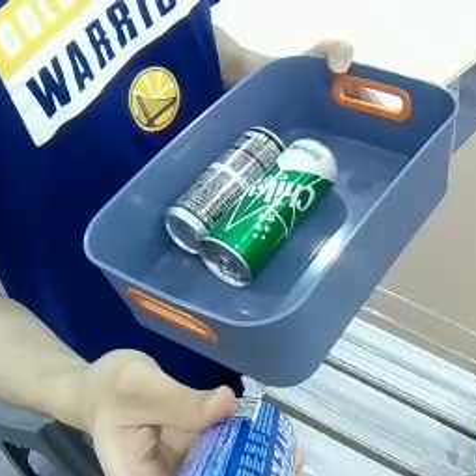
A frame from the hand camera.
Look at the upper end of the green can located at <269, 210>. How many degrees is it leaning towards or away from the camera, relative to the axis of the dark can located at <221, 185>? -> away by 1°
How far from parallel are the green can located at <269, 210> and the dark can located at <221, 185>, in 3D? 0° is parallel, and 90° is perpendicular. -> 2°
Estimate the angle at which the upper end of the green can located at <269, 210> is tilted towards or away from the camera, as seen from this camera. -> away by 28°
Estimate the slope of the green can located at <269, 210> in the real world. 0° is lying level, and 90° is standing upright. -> 3°
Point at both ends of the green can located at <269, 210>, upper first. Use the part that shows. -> <326, 148> and <215, 274>
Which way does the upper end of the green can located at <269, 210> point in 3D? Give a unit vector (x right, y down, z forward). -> (0.59, -0.69, 0.41)
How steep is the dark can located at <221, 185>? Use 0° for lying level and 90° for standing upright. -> 4°
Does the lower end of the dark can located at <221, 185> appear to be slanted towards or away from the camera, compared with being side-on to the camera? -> towards
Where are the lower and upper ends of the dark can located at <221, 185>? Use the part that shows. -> <172, 239> and <273, 133>
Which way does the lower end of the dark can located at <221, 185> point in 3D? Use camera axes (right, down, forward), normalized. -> (-0.61, 0.69, -0.39)
